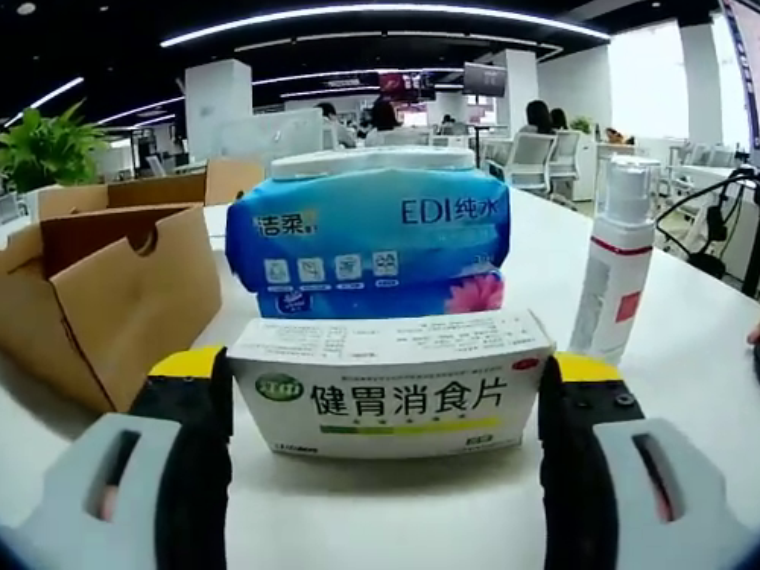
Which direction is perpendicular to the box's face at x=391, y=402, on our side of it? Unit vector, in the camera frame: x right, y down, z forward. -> x=-0.03, y=0.48, z=-0.88
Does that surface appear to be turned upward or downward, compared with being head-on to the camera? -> down
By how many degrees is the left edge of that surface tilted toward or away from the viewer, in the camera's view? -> 0 degrees
